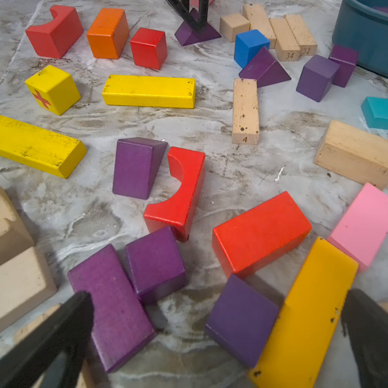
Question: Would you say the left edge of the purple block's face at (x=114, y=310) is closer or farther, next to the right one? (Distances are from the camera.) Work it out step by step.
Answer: Normal (right, down, forward): x=-0.08, y=-0.50, z=-0.86
Result: farther

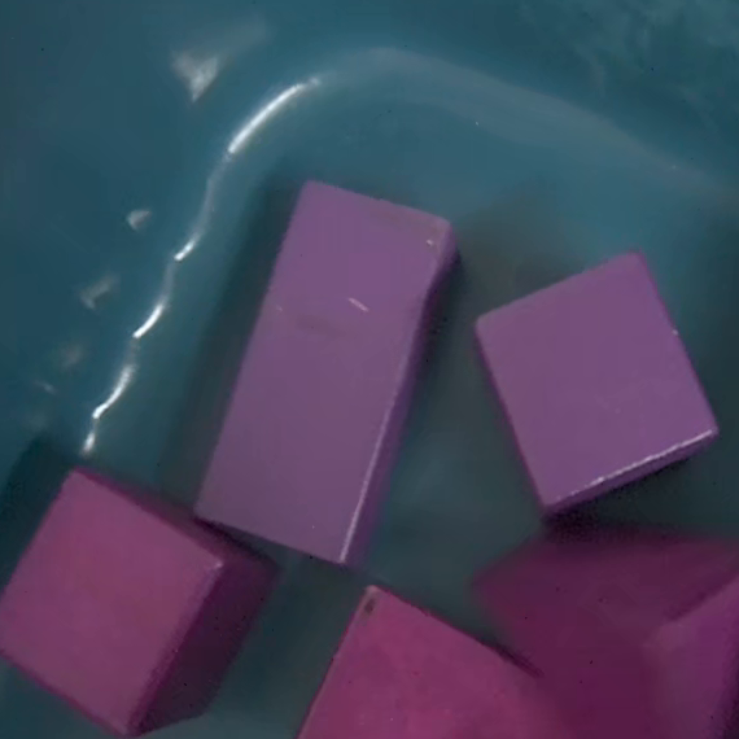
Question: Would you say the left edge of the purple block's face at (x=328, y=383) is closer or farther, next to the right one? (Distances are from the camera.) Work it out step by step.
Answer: Normal (right, down, forward): x=-0.17, y=-0.28, z=-0.95
Result: farther

